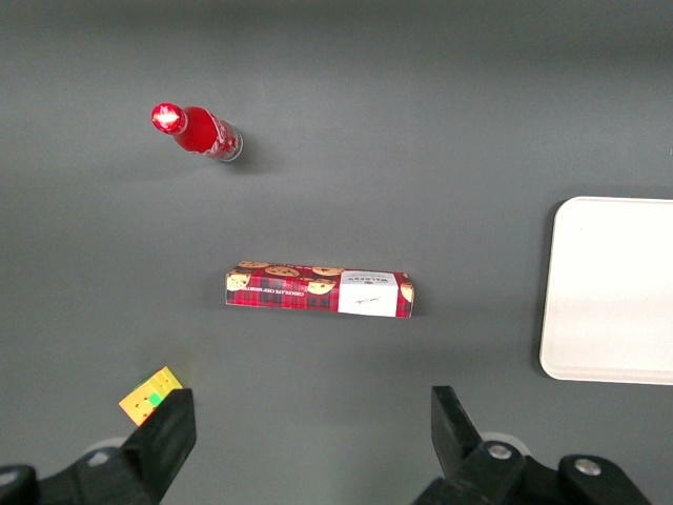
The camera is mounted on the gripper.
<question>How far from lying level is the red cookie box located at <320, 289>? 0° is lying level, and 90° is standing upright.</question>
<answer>1 degree</answer>
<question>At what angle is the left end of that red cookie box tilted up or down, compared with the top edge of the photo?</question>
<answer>up by 5 degrees</answer>
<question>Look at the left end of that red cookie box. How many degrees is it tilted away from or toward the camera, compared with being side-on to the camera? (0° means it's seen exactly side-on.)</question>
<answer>away by 5 degrees</answer>
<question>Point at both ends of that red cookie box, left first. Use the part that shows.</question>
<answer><226, 281> and <413, 296></answer>
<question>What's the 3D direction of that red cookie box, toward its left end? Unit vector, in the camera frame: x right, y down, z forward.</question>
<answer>x=-1.00, y=-0.08, z=0.06</answer>
